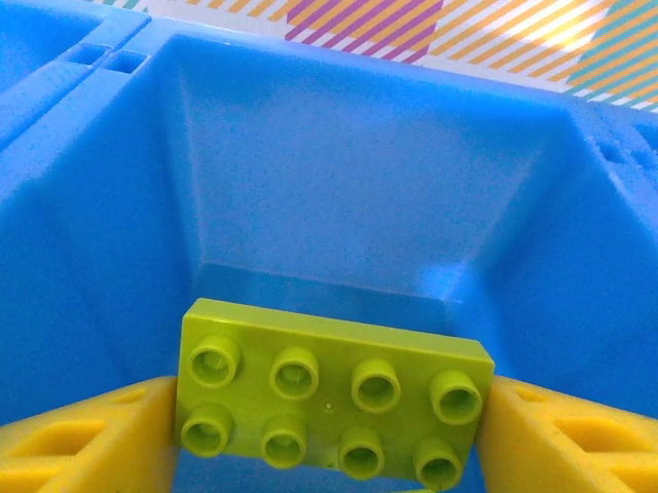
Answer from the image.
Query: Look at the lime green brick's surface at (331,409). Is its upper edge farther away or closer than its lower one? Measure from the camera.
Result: Closer.
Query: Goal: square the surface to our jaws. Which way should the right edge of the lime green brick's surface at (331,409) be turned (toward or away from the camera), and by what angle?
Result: Turn it away from the camera by 1°.
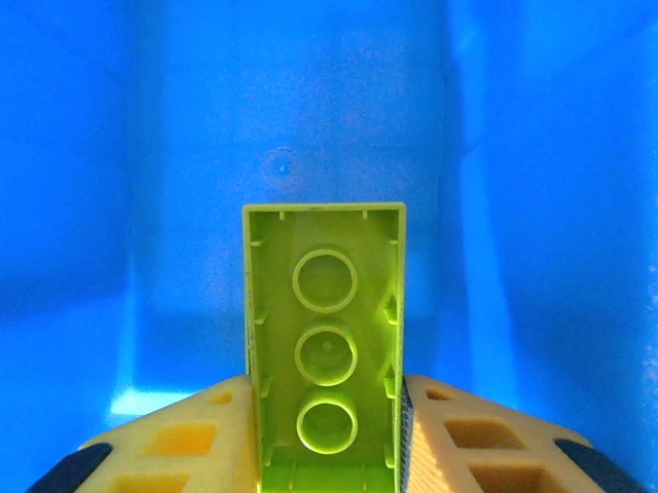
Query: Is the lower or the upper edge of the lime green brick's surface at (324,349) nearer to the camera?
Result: Upper.
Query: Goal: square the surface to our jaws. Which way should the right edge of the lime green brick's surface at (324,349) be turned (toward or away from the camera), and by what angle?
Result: Turn it away from the camera by 1°.
